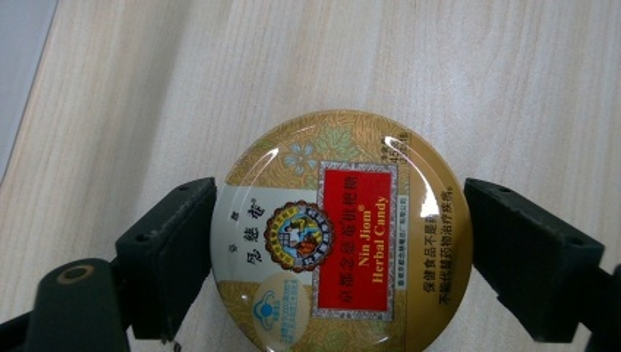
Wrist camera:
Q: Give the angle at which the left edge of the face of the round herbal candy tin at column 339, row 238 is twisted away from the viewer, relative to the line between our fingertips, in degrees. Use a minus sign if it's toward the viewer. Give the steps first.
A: Normal (right, down, forward): [0.01, -0.09, -1.00]
Line between the fingertips: [1.00, 0.00, 0.00]
Result: 0
